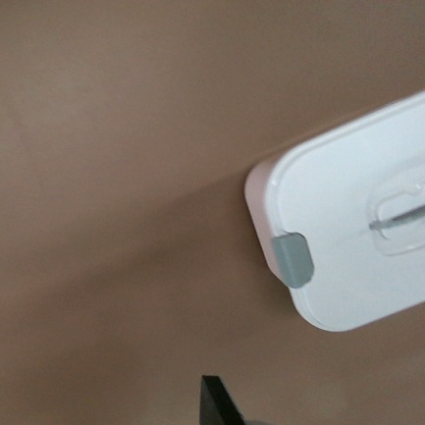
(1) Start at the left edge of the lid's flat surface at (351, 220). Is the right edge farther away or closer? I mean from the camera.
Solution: Farther away
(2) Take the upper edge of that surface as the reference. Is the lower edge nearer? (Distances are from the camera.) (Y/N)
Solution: N
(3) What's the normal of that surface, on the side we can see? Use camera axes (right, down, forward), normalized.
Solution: [0.32, 0.16, -0.93]
